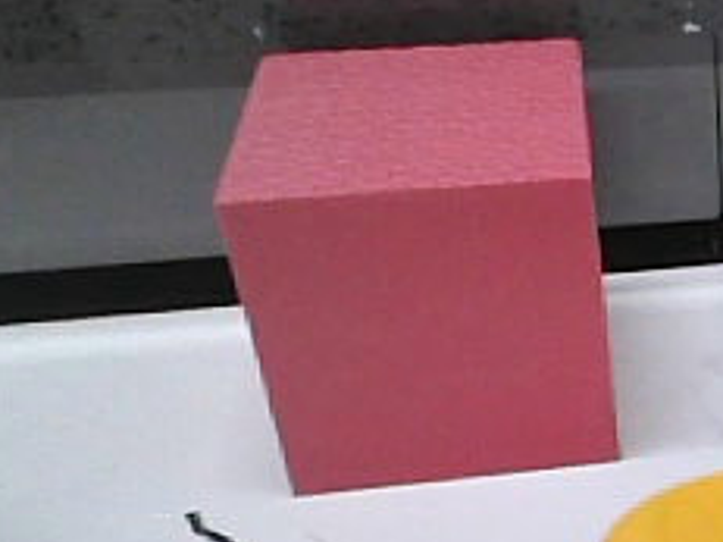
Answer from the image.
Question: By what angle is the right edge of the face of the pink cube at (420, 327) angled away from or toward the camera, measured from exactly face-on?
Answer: 3 degrees toward the camera.

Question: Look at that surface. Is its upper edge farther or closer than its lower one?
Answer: Closer.

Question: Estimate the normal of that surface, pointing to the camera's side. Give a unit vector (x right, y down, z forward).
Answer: x=-0.07, y=0.52, z=-0.85

